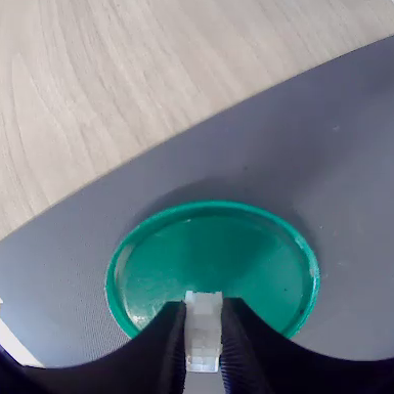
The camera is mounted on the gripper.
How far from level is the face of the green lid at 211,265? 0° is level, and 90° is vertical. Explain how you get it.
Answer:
Normal (right, down, forward): x=0.01, y=0.16, z=-0.99
Up: x=0.02, y=0.16, z=-0.99
Result: 1°.
